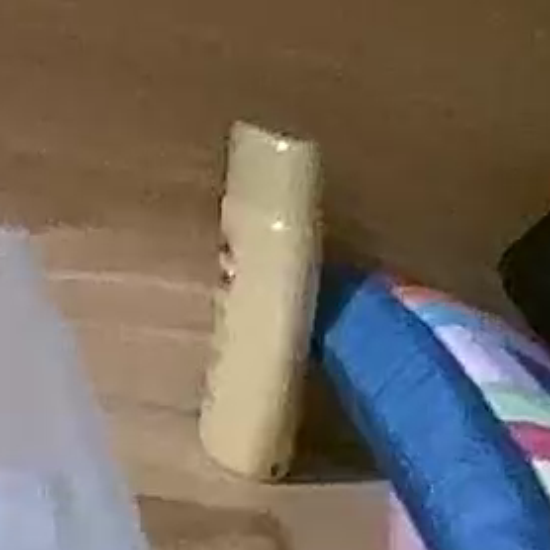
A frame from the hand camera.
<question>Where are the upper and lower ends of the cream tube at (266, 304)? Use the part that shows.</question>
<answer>(272, 128) and (248, 482)</answer>
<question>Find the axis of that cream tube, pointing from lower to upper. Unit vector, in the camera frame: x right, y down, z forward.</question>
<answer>[0.15, -0.97, -0.21]</answer>
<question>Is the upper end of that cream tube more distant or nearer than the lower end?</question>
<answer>Nearer</answer>
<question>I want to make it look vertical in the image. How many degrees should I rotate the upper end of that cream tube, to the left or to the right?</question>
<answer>Turn it to the left by 4°</answer>
